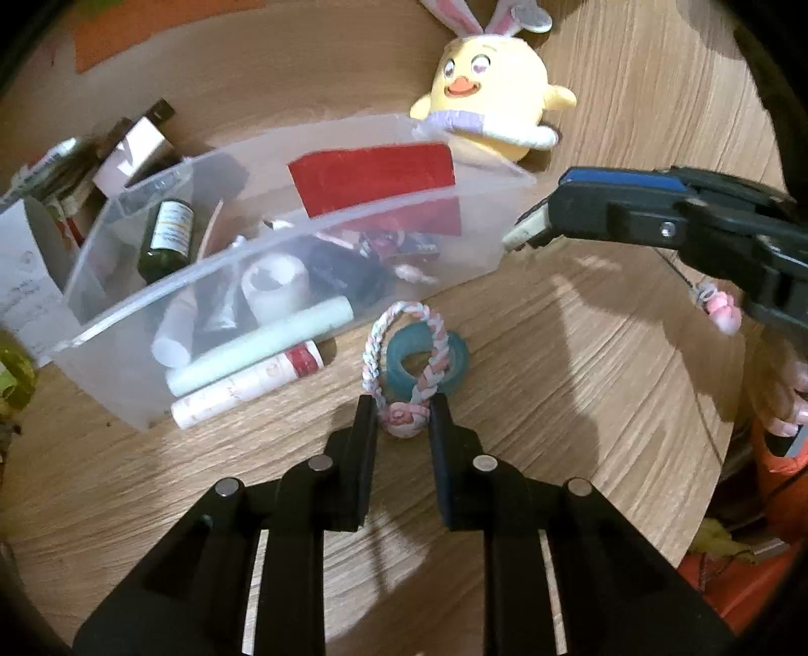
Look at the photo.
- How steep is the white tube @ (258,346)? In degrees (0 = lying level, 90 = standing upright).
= 1 degree
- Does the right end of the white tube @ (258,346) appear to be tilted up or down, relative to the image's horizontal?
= up
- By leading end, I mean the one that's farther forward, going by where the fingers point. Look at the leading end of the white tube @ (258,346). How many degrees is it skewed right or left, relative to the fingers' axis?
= right by 61 degrees
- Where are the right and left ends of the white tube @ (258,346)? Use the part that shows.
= (351,306) and (168,387)
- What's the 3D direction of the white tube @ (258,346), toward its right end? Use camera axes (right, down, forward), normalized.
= [0.83, -0.39, 0.39]
